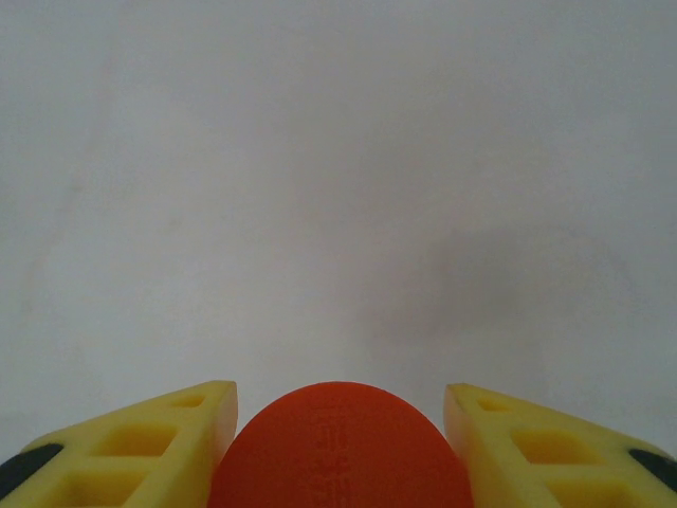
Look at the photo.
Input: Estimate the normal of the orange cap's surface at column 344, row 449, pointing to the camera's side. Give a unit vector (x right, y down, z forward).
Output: (-0.05, -0.70, -0.72)
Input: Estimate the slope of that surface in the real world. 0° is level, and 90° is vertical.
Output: 45 deg
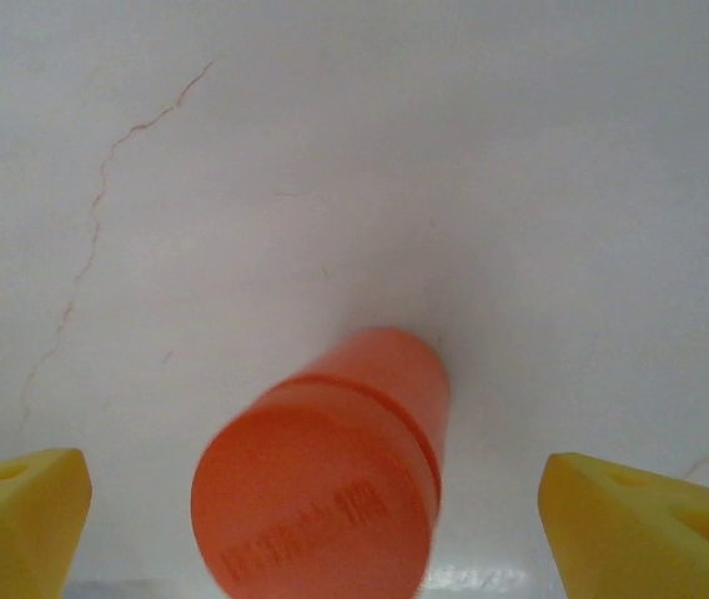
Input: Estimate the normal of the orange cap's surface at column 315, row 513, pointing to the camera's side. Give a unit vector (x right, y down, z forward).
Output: (-0.15, 0.09, -0.98)
